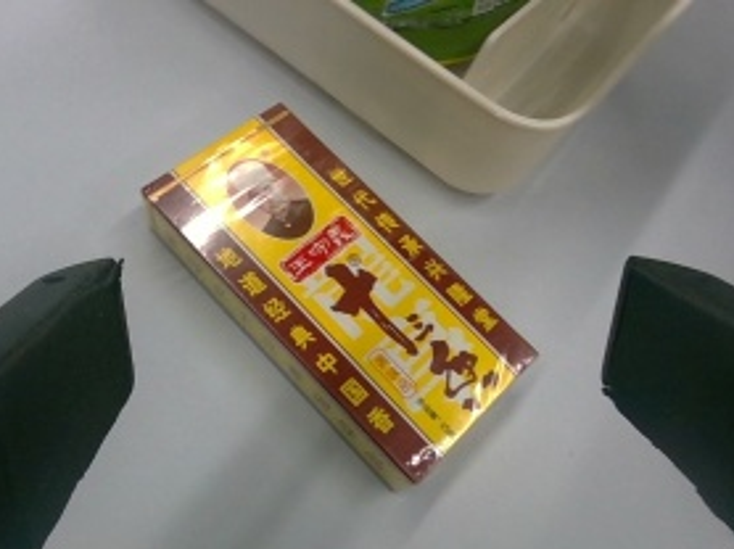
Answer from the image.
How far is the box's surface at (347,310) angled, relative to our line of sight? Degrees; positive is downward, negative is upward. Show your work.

Normal (right, down, forward): x=0.22, y=-0.44, z=-0.87
Result: -23

